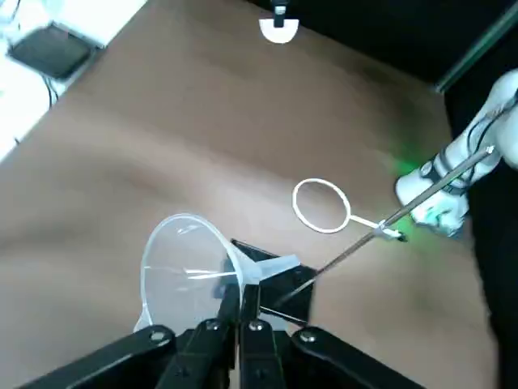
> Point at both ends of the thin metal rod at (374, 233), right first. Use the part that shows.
(492, 145) and (274, 307)
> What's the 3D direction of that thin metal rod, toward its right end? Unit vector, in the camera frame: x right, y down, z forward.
[0.22, -0.49, -0.84]
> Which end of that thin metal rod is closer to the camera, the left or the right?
the right end
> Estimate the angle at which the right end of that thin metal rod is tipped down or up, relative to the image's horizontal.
up by 37 degrees
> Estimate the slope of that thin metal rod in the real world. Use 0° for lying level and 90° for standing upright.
87 degrees
